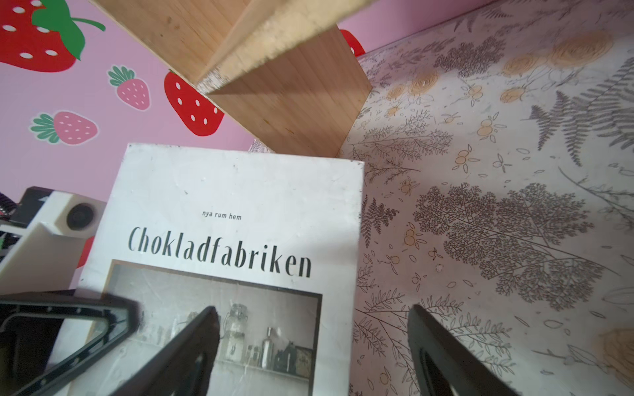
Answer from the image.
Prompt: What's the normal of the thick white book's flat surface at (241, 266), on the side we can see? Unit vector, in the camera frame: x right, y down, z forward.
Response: [-0.14, -0.25, -0.96]

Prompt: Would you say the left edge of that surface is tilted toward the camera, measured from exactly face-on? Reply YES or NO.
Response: NO

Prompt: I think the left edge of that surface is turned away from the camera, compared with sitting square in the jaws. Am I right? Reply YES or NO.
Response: YES

